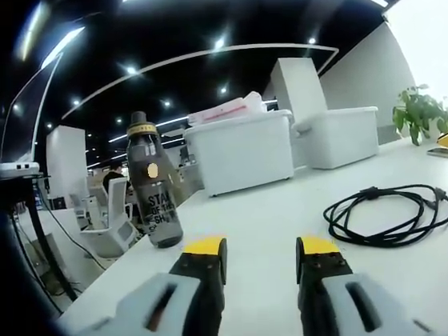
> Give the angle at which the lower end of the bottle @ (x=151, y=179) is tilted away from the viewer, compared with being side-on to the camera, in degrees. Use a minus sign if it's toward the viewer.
-5
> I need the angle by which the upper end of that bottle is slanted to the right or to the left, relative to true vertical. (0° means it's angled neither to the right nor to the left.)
To the left by 2 degrees.
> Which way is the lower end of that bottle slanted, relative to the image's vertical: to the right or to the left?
To the right.
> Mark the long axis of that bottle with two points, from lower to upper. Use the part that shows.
(x=174, y=245) and (x=140, y=111)
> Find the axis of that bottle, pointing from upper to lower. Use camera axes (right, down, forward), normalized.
(0.27, 0.96, -0.03)
